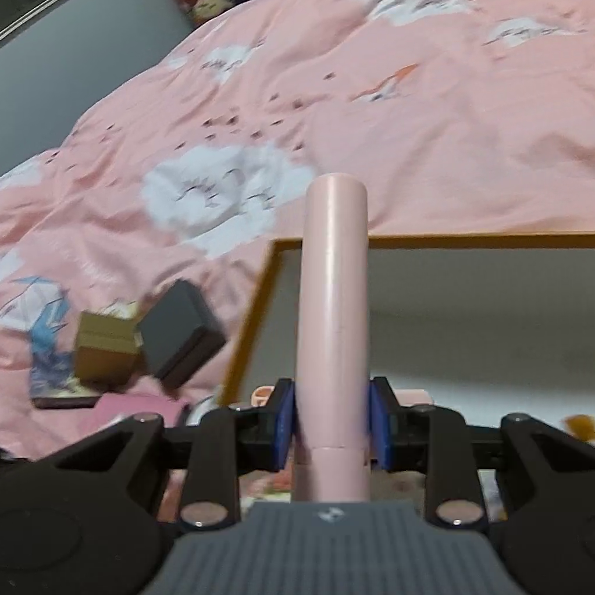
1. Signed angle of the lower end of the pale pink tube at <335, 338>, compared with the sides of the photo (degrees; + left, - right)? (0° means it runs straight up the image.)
0
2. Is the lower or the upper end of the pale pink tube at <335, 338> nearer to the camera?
The lower end
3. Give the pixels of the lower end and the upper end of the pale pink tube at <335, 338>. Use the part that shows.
<334, 502> and <335, 174>
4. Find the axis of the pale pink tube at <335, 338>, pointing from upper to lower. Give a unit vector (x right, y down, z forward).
[-0.04, 0.91, -0.42]
